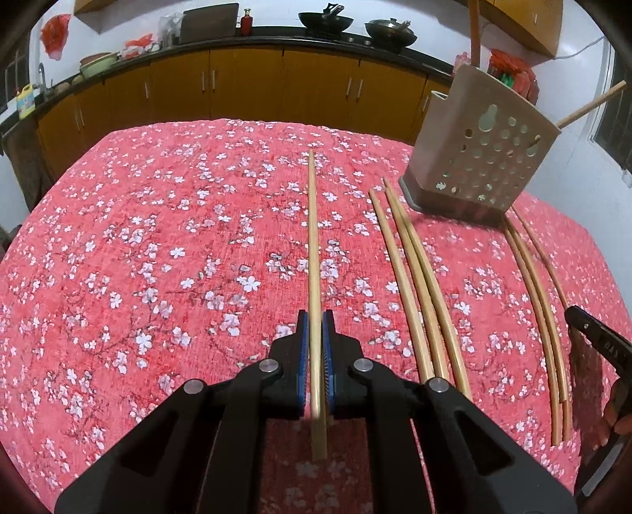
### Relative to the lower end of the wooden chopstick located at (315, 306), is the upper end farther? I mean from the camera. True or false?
true

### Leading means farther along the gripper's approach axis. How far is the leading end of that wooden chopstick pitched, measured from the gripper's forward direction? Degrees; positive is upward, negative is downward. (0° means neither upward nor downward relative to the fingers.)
33

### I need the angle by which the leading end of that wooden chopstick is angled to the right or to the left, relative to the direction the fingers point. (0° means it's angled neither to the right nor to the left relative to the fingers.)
1° left

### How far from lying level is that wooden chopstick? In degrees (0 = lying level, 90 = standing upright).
3°

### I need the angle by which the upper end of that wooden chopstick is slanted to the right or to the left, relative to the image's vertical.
1° left

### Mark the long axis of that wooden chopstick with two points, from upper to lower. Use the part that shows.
(311, 149) and (319, 460)

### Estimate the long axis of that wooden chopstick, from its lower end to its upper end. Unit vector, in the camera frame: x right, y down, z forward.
(-0.02, -0.75, 0.66)

